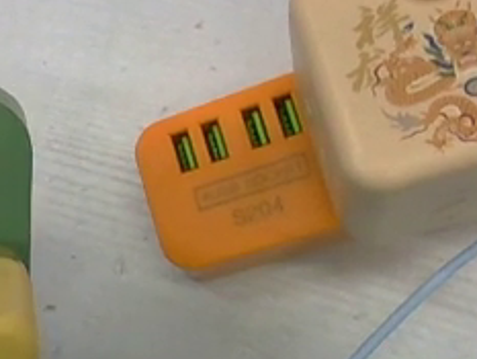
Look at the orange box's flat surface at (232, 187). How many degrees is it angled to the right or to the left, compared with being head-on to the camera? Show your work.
Normal (right, down, forward): x=-0.12, y=-0.22, z=-0.97
Result: to the left by 8 degrees
